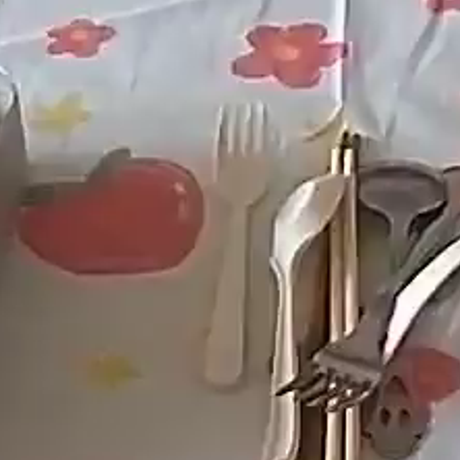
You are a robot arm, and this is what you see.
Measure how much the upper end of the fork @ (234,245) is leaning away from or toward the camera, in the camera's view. 49° away
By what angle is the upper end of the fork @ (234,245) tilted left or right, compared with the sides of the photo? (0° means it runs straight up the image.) 6° right
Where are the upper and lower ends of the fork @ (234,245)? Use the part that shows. (247,101) and (219,388)
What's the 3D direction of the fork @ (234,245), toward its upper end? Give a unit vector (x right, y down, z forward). (0.06, -0.66, 0.75)
